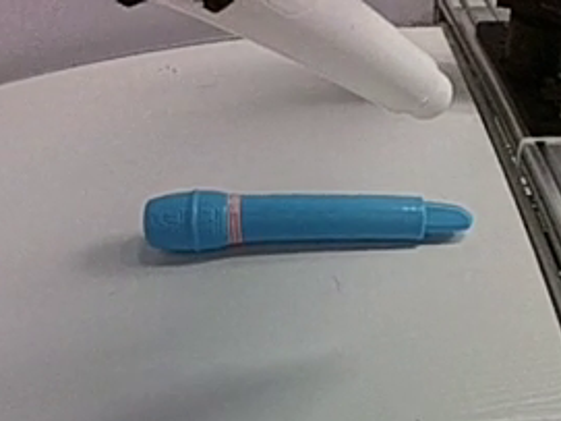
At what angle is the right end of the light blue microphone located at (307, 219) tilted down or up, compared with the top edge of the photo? 0°
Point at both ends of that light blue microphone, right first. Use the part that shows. (471, 223) and (144, 224)
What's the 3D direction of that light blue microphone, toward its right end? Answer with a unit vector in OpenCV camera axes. [1.00, -0.01, -0.02]
